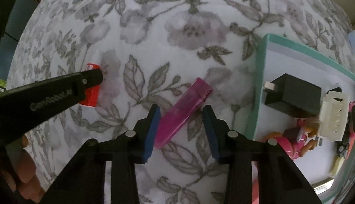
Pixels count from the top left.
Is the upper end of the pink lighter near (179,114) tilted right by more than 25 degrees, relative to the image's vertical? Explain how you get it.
Ends: upper (205,81); lower (153,145)
Result: Yes.
